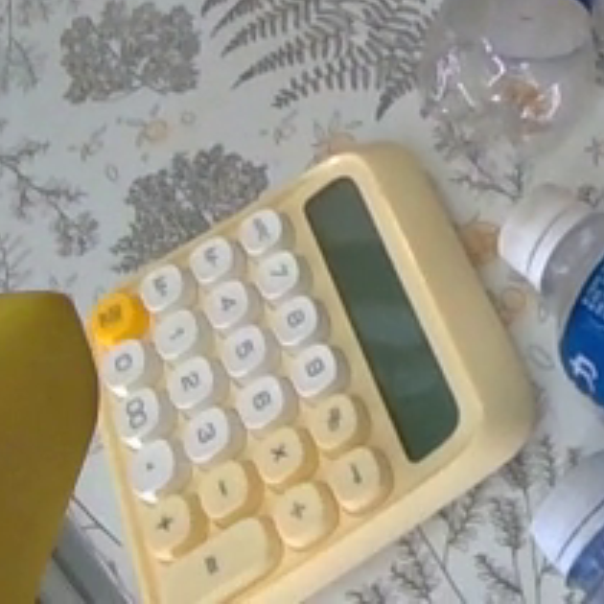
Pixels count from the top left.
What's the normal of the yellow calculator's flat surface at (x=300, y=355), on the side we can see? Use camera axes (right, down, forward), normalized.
x=-0.37, y=-0.34, z=-0.87
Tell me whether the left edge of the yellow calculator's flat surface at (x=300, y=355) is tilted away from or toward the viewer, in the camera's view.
Away
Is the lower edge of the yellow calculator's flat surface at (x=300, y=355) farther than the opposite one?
No
